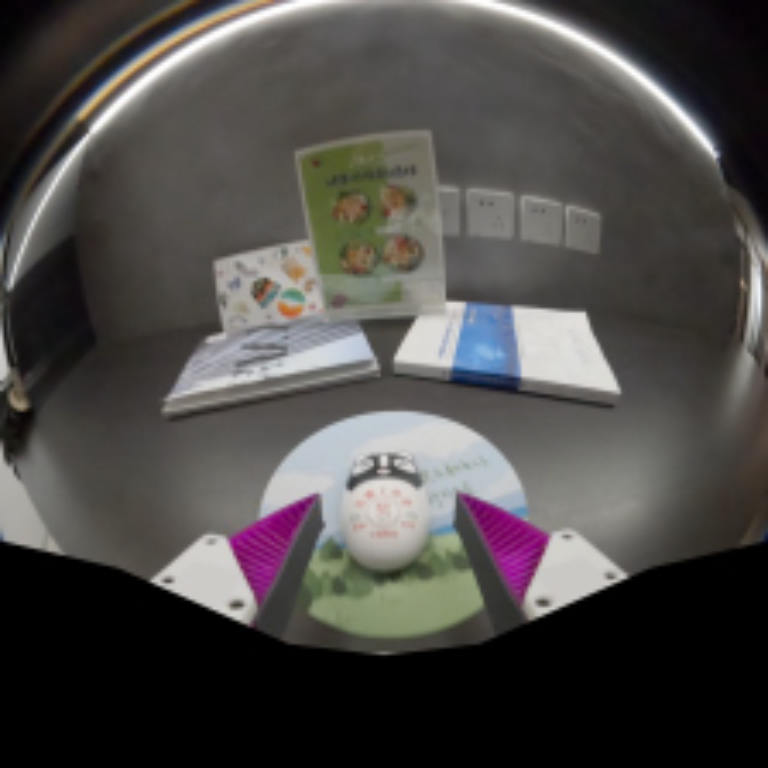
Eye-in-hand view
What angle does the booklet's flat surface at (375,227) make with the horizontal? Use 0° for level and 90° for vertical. 90°.
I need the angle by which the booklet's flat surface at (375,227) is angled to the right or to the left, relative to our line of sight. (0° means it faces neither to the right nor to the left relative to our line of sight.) 7° left.
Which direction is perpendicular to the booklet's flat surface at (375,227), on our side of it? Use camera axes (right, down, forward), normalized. [-0.10, 0.57, -0.81]
